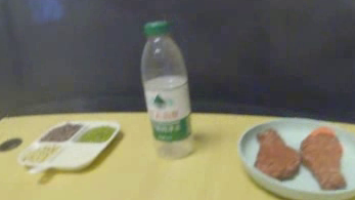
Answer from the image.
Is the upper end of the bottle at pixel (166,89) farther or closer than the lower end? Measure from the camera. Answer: closer
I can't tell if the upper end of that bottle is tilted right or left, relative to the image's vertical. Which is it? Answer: left
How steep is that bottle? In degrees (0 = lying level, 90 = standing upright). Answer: 84°
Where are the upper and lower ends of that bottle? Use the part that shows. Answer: (156,21) and (176,157)
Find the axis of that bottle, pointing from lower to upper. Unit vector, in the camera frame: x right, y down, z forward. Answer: [-0.11, -0.96, -0.24]
